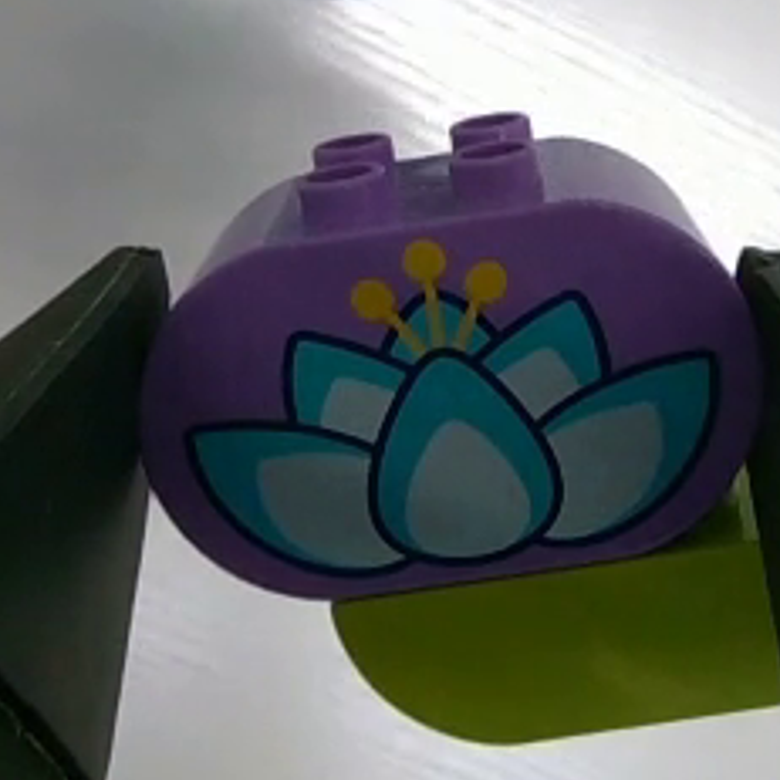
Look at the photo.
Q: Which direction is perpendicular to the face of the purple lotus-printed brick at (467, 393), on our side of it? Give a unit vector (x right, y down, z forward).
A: x=-0.04, y=0.41, z=-0.91
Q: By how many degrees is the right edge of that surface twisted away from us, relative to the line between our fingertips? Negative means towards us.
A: 0
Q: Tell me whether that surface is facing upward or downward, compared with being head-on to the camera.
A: down
